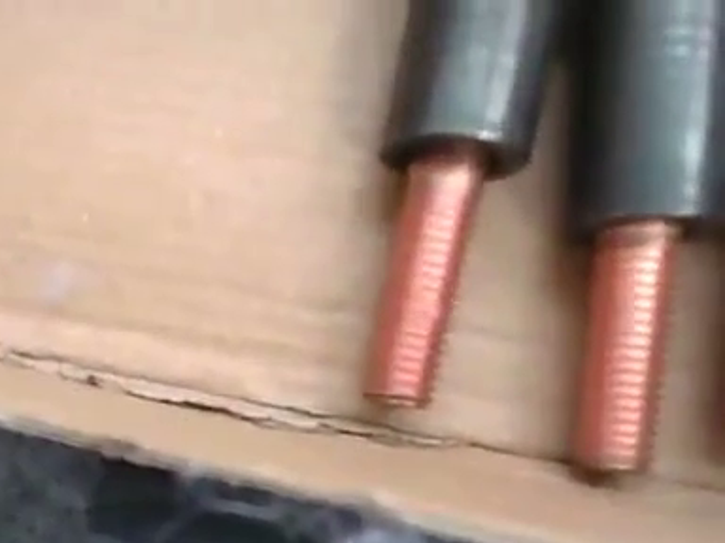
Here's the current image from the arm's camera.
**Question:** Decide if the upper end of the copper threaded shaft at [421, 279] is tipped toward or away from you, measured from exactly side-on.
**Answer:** Away.

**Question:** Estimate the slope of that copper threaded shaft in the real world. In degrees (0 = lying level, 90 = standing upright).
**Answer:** 1°.

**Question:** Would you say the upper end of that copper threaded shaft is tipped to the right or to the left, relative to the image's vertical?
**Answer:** Right.

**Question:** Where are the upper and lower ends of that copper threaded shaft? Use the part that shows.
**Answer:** [454, 141] and [390, 405]

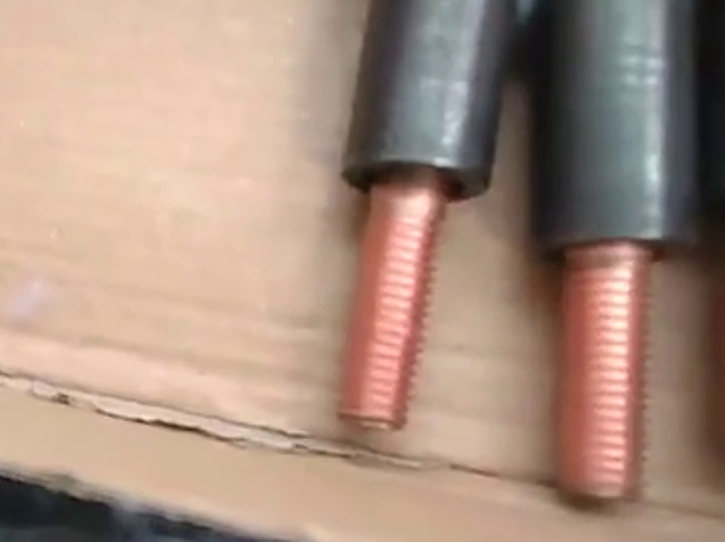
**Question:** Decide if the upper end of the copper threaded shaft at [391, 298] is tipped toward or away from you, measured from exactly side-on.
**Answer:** Away.

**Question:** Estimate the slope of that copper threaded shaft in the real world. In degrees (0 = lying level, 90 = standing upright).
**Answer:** 0°.

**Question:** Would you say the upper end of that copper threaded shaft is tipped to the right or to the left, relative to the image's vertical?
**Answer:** Right.

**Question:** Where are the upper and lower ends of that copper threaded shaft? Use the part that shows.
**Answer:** [414, 166] and [368, 427]

